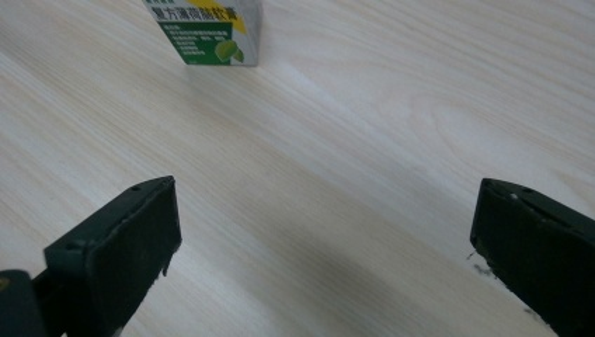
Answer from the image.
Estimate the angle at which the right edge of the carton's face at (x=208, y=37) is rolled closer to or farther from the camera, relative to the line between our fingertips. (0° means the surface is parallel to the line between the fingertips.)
closer to the camera by 1°

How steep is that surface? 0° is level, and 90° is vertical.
87°

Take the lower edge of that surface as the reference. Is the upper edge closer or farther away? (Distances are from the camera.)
closer

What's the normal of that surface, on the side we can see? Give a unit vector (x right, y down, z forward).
(-0.02, 0.94, -0.33)

